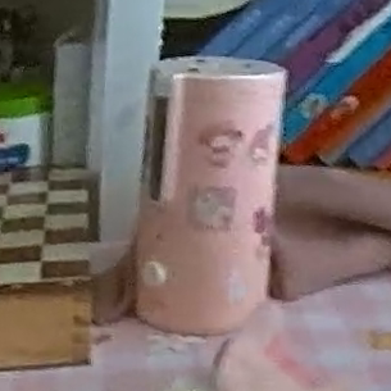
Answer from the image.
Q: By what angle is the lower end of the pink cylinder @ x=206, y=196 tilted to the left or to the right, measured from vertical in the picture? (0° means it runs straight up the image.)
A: To the left by 4 deg
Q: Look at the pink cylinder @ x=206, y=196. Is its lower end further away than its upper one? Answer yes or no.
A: Yes
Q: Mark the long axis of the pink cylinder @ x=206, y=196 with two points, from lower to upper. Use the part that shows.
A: x=198, y=335 and x=219, y=58
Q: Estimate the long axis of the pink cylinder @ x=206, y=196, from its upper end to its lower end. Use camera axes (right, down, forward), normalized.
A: (-0.05, 0.96, 0.28)
